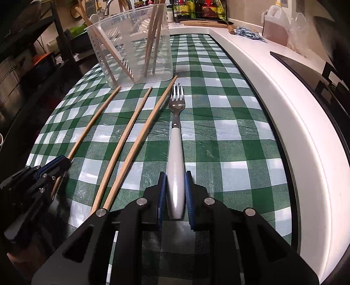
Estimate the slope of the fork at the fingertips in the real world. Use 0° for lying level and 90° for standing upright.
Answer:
4°.
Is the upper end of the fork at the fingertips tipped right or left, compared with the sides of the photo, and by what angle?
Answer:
0°.
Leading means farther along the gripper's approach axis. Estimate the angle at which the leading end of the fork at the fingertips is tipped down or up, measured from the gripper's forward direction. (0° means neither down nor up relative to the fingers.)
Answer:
38° up.
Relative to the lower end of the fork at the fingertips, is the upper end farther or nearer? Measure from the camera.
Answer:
Farther.
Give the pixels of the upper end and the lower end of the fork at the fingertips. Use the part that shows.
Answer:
175,83 and 175,218
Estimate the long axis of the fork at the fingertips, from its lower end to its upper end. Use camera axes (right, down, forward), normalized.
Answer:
x=0.01, y=-0.79, z=0.62
